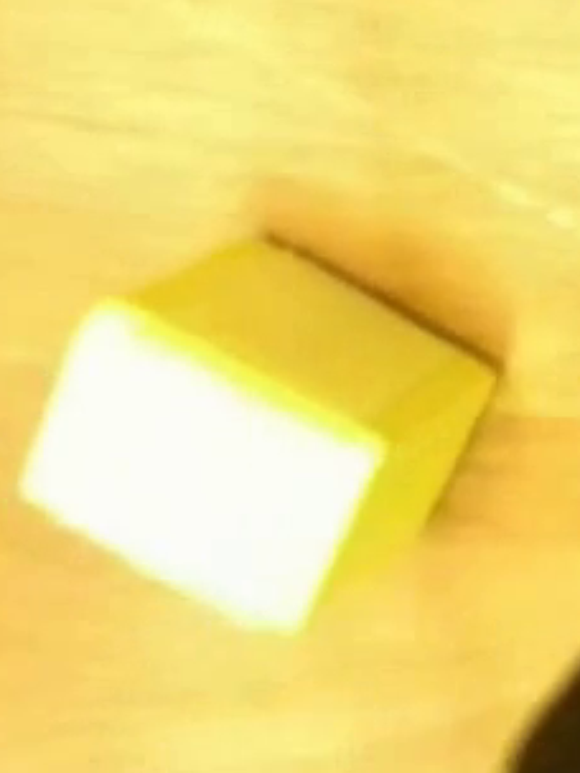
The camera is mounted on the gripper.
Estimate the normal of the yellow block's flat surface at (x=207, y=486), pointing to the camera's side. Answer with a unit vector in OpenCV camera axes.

x=-0.56, y=0.41, z=-0.72

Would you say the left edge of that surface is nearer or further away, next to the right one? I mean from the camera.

further away

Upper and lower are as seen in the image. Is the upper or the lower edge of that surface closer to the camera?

the upper edge

